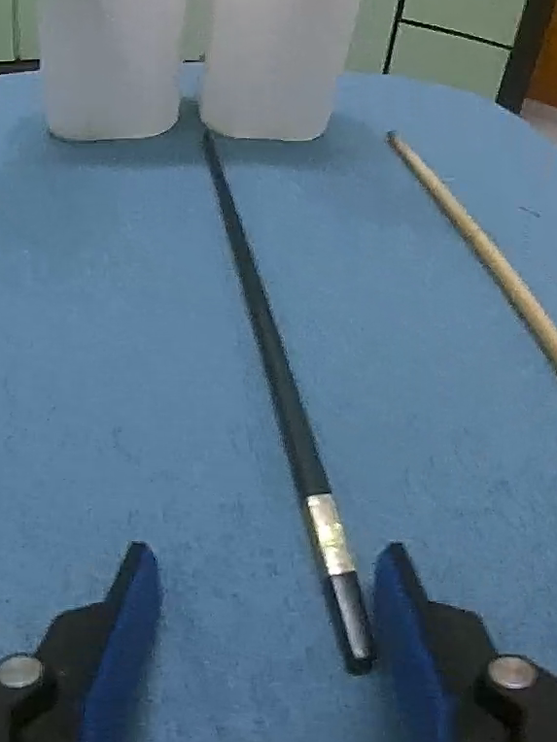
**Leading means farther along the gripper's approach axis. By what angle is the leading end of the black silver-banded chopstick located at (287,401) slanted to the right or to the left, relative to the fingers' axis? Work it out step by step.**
Ends: upper (204,132); lower (367,671)
Axis, lower to upper (right, down, forward): (-0.22, -0.71, 0.67)
Fingers: (-0.03, -0.19, 0.98)
Result: 14 deg to the left

